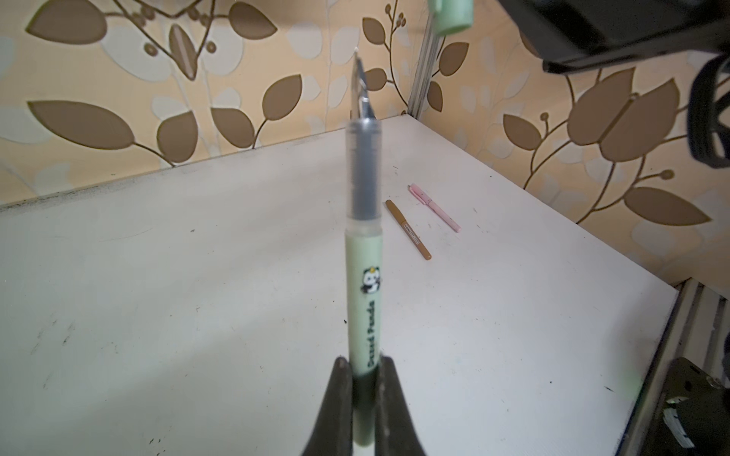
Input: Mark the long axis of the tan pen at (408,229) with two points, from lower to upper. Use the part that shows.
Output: (429,259) and (387,200)
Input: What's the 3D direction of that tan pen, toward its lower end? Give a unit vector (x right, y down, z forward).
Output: x=0.43, y=0.68, z=-0.59
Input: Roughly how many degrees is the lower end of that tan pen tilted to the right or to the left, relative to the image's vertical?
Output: Right by 36°.
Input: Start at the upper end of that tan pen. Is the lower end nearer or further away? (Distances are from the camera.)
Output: Nearer.
